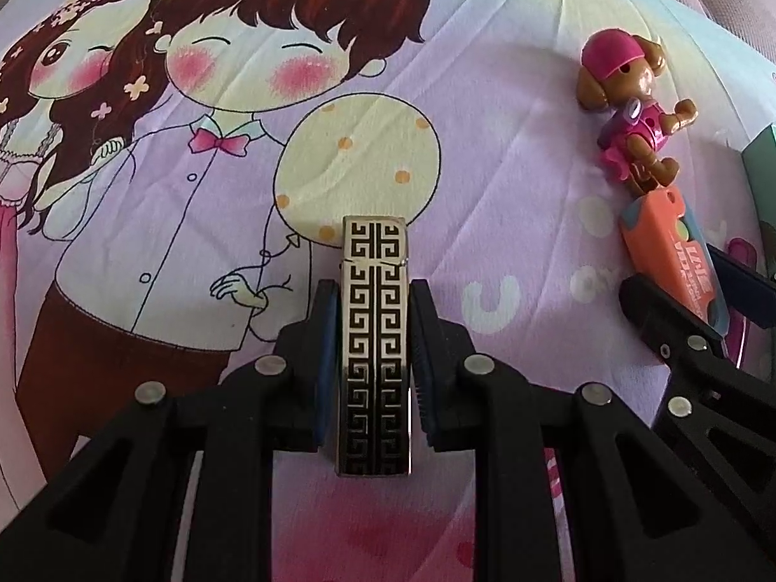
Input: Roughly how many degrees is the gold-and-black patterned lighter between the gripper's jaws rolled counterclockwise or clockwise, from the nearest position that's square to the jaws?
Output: 1° CW.
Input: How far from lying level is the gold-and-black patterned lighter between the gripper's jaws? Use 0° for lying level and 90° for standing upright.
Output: 1°.
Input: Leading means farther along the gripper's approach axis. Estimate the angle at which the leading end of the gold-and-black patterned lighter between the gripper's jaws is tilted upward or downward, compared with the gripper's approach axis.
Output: 47° up.
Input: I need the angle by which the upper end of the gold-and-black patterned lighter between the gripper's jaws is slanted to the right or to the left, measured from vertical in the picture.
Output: 1° right.
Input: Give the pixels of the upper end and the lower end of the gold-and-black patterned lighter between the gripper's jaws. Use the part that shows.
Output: (x=375, y=215) and (x=372, y=477)
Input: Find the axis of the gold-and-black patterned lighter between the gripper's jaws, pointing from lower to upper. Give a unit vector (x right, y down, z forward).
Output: [-0.01, -0.97, 0.24]
